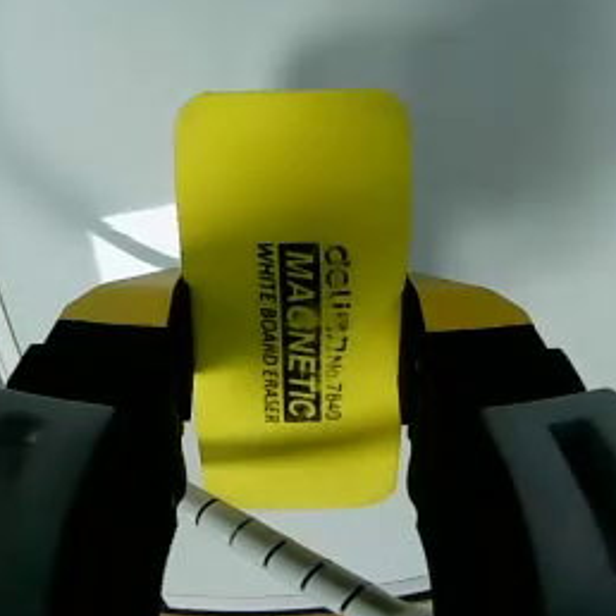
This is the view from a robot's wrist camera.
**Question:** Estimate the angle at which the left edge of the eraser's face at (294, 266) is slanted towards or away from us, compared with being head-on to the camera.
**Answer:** towards by 1°

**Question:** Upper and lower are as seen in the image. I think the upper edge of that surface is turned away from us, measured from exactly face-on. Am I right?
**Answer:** no

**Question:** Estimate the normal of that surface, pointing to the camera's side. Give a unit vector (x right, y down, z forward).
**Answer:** x=0.04, y=0.33, z=-0.94

